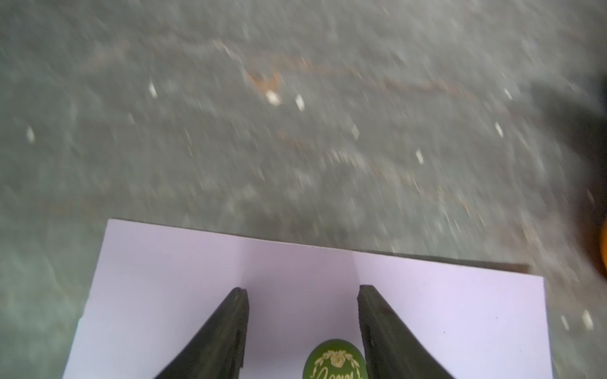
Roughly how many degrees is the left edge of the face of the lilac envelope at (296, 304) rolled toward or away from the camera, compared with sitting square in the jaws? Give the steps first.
Normal (right, down, forward): [0.14, -0.11, -0.98]
Line between the fingertips: [1.00, 0.00, 0.00]
Result: 8 degrees toward.

